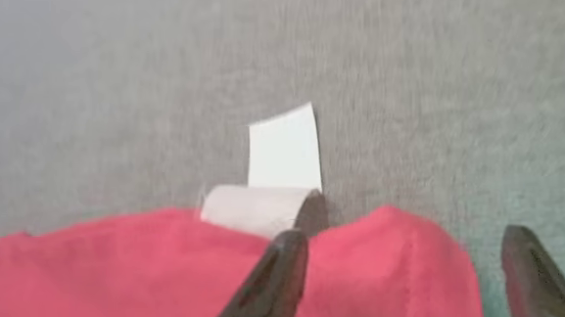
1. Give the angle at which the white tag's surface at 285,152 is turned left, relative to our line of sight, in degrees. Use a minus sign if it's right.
32
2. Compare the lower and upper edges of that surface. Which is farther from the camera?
upper
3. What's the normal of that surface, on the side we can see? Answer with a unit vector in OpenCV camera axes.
x=-0.48, y=-0.43, z=-0.76
